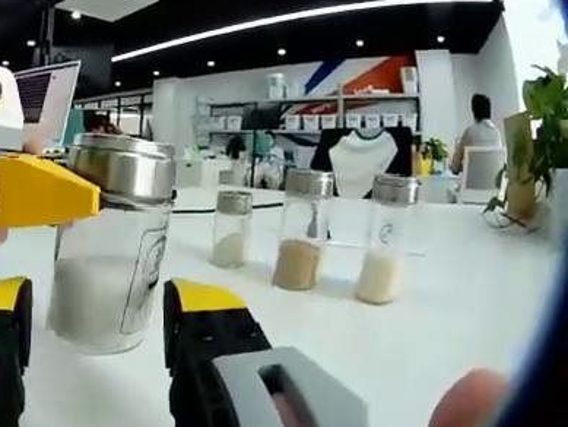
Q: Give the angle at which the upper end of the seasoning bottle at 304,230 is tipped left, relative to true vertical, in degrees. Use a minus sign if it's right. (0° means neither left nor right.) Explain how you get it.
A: Ends: upper 309,170; lower 294,289
Axis, lower to upper (right, down, forward): [0.08, -0.99, -0.15]
Up: [0.09, -0.98, -0.18]
Result: 1
